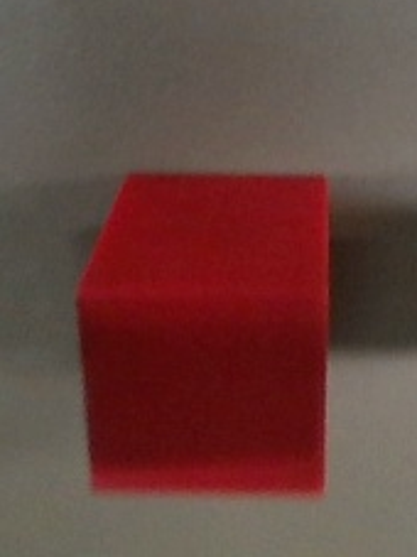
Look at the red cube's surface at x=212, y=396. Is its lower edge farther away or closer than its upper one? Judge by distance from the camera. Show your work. Normal (right, down, forward): x=-0.11, y=0.51, z=-0.85
Result: Farther away.
